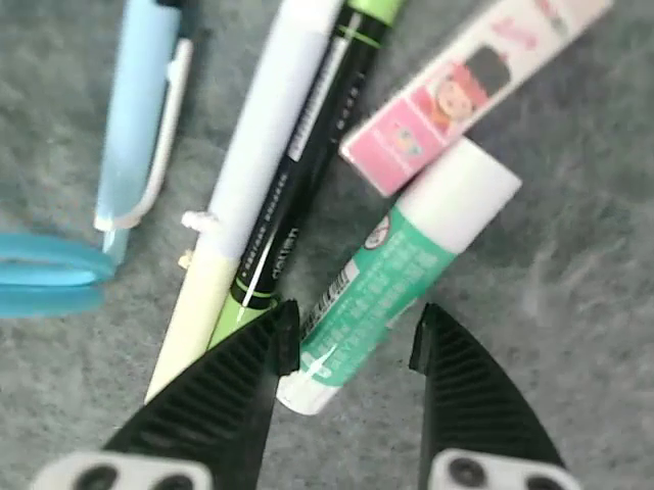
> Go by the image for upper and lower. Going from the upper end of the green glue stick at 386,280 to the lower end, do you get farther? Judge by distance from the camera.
Yep.
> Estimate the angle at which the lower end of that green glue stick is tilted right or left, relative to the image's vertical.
40° left.
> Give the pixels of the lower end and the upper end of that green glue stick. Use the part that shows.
284,405 and 490,156
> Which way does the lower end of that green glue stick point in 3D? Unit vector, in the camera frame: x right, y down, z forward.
[-0.57, 0.76, 0.31]
